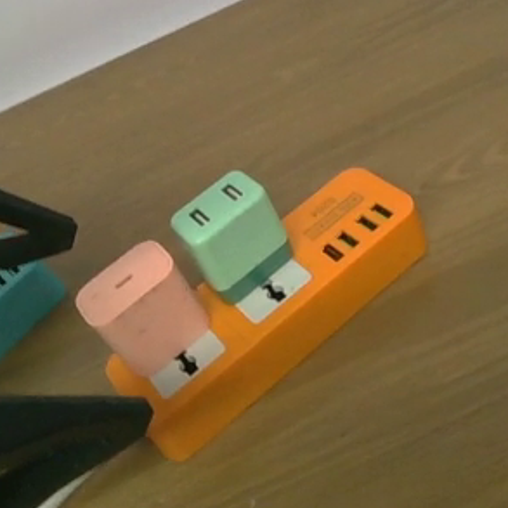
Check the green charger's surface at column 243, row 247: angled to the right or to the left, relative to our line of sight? Right.
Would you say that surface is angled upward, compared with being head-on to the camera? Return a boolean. False
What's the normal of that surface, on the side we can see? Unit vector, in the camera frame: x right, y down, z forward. x=0.54, y=0.47, z=-0.70
